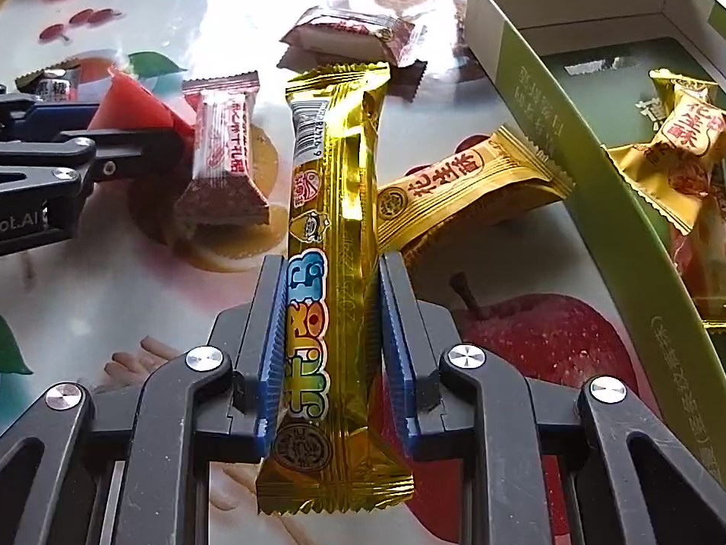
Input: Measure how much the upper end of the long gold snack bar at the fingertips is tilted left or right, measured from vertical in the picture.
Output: 0 degrees
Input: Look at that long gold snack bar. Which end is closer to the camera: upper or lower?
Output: lower
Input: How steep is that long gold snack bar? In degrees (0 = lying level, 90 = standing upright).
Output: 8 degrees
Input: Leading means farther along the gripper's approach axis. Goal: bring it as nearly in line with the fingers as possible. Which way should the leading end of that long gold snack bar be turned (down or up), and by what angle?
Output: turn it 42 degrees down
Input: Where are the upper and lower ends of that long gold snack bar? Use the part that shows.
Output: 332,61 and 331,518
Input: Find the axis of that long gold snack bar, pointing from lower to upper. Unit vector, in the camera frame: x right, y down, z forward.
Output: (-0.03, -0.95, 0.30)
